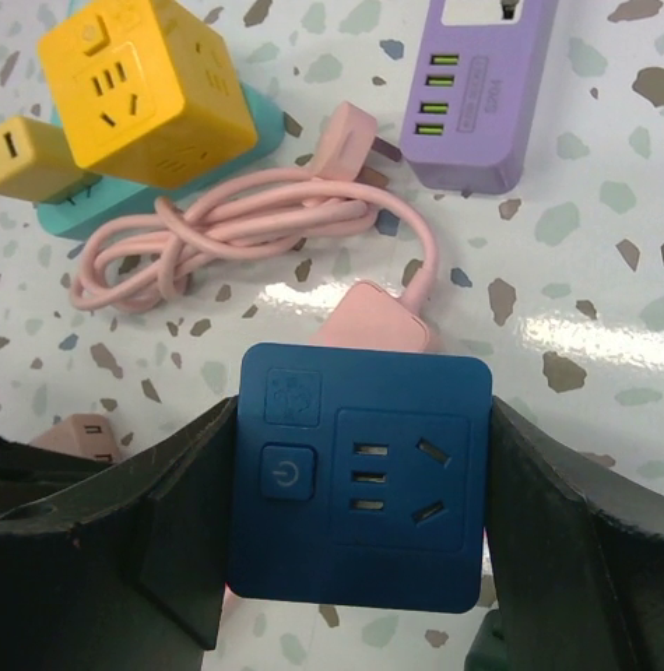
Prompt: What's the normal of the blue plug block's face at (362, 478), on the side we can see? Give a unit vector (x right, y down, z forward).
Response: (-0.09, -0.15, -0.98)

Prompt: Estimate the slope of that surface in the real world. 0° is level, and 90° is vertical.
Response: 19°

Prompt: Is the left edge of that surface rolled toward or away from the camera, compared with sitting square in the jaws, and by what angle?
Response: 2° away

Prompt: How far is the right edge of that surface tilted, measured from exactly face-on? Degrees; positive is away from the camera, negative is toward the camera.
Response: -2

